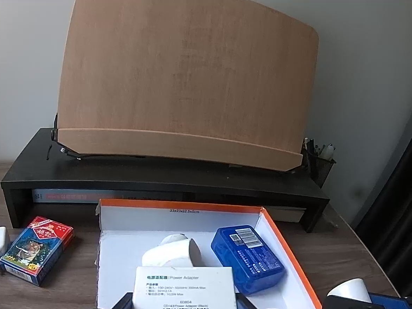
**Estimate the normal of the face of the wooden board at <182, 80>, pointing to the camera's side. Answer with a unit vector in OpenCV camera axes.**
[0.30, 0.18, -0.94]

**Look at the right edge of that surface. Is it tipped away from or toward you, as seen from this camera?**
Away.

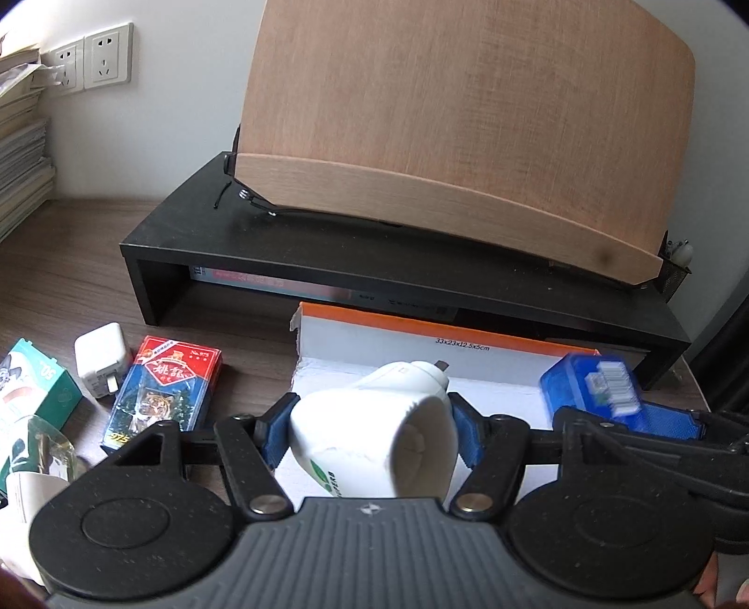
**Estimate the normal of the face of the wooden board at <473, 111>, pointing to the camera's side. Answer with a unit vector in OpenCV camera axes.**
[0.01, 0.44, -0.90]

